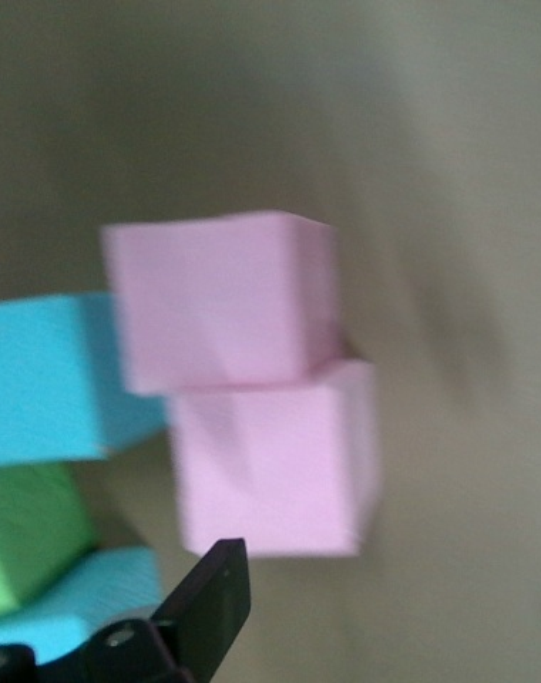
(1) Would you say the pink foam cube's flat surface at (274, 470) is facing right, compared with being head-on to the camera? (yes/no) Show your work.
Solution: Normal (right, down, forward): (-0.33, 0.12, -0.94)
Result: No
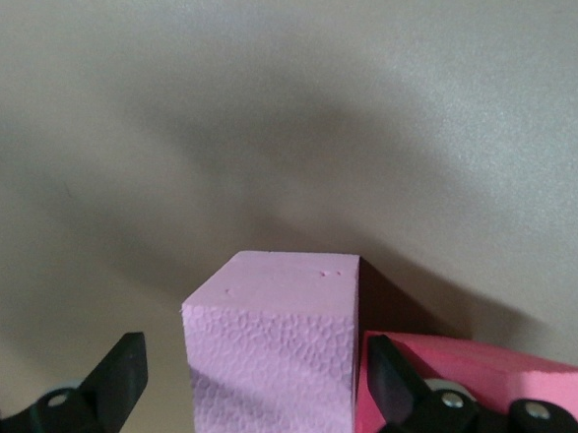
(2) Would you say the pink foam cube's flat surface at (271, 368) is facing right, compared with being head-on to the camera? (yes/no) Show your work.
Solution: Normal (right, down, forward): (-0.20, 0.21, -0.96)
Result: No
